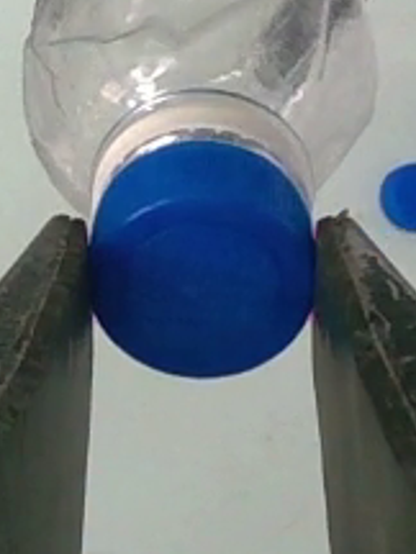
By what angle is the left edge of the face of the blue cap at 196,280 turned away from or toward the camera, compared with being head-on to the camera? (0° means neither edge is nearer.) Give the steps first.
Normal (right, down, forward): [0.05, 0.46, -0.89]
Result: 2 deg toward
